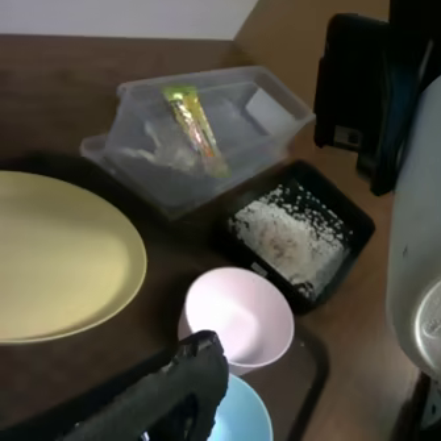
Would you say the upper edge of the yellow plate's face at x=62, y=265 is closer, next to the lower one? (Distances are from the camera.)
No.
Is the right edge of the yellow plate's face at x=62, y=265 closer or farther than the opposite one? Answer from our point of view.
Farther.
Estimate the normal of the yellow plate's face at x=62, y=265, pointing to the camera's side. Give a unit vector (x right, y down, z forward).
[0.43, -0.62, -0.66]
